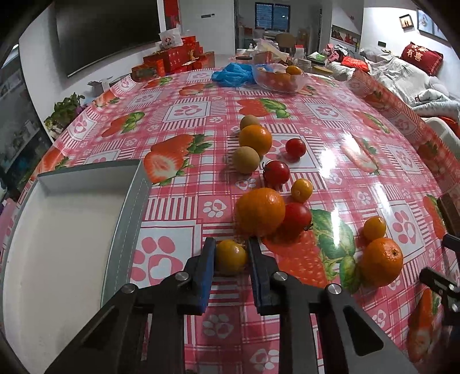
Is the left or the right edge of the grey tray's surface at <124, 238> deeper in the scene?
the right edge
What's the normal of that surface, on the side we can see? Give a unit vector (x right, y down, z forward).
[1.00, 0.02, 0.06]
